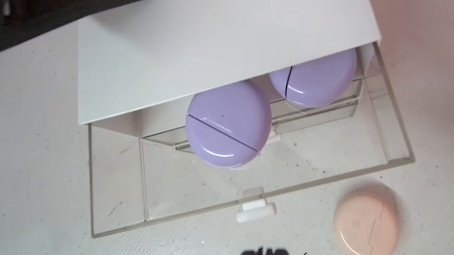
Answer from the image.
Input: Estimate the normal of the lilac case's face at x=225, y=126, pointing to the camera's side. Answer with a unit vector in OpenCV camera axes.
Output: [-0.27, -0.10, -0.96]
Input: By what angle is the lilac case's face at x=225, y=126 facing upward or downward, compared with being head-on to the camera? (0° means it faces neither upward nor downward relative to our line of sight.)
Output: Upward by 6°
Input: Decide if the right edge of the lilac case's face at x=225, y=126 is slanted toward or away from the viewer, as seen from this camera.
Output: Toward the viewer
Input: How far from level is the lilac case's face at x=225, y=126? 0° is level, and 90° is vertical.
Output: 6°
